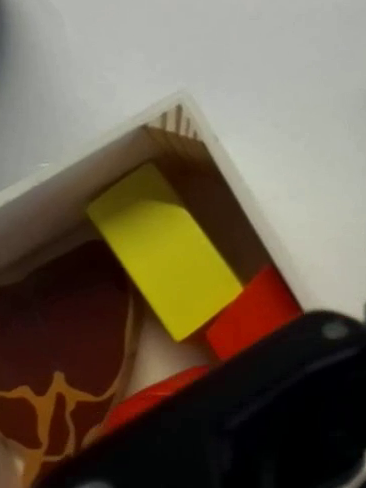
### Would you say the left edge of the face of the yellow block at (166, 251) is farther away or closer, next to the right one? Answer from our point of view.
farther away

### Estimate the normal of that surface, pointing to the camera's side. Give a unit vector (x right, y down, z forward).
[-0.23, -0.14, -0.96]

